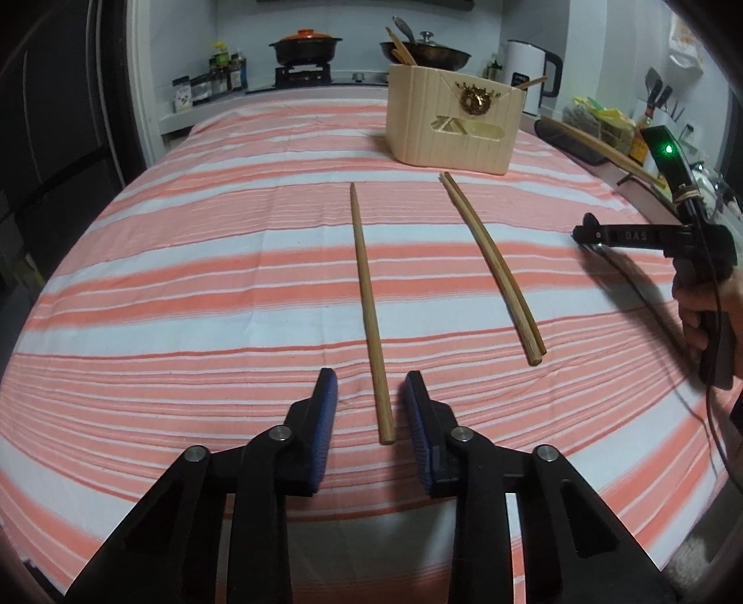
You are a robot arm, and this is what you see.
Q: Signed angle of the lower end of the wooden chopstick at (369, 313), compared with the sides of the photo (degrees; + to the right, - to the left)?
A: 8
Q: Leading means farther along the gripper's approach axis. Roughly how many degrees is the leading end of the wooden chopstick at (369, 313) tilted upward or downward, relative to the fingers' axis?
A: 33° up
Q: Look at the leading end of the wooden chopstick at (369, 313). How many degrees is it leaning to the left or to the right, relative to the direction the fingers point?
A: 7° left
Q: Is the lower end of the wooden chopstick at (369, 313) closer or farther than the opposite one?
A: closer
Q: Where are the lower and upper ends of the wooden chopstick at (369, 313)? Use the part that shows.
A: (388, 444) and (351, 182)
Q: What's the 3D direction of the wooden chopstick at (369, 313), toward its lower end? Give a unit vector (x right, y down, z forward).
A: x=0.11, y=0.73, z=-0.67
